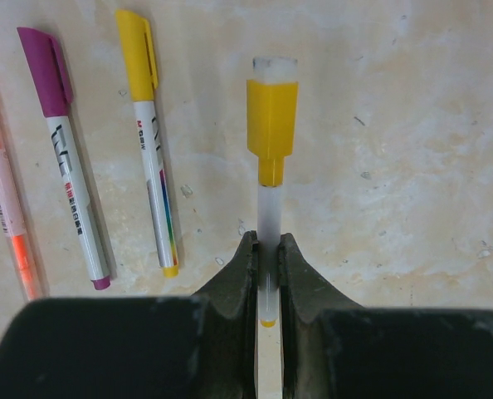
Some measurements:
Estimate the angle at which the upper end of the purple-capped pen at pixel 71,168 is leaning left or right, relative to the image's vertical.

Left by 14 degrees.

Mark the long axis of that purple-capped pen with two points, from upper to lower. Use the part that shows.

36,28 and 100,289

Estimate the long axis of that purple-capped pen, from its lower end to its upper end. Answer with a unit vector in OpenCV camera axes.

(-0.11, -0.96, -0.24)

